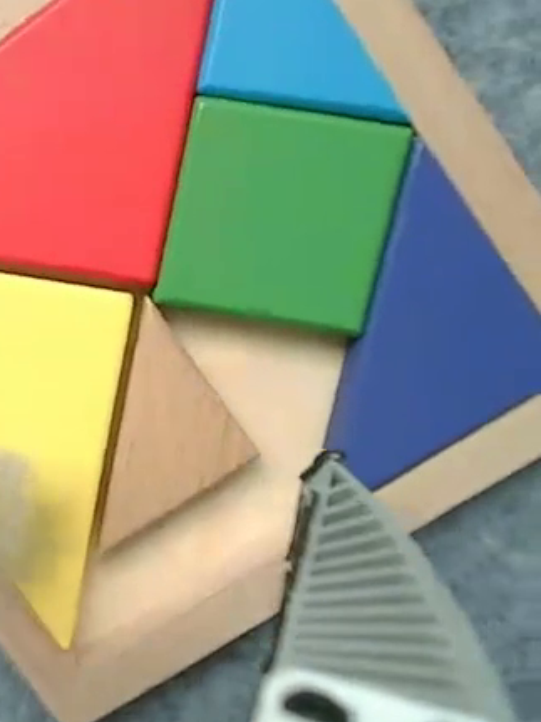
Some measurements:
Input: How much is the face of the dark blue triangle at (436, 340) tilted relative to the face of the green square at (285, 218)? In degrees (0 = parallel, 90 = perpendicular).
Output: 1°
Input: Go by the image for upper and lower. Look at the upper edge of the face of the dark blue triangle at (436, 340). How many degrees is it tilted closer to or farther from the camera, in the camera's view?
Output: closer to the camera by 7°
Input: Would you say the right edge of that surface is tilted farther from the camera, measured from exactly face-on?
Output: yes
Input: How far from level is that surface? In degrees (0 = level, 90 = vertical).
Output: 1°
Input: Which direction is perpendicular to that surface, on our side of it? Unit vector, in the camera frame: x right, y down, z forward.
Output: [0.24, 0.13, -0.96]
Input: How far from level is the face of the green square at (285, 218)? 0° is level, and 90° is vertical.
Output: 2°
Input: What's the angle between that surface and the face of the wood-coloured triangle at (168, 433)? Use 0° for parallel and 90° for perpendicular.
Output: 2°
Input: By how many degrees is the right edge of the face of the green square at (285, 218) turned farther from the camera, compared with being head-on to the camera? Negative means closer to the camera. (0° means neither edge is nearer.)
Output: 15
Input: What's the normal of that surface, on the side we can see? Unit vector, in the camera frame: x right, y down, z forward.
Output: [0.24, 0.12, -0.96]
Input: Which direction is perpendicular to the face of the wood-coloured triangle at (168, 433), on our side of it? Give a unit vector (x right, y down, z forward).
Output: [0.21, 0.14, -0.97]
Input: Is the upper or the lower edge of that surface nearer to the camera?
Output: the upper edge
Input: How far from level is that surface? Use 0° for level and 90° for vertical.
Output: 1°
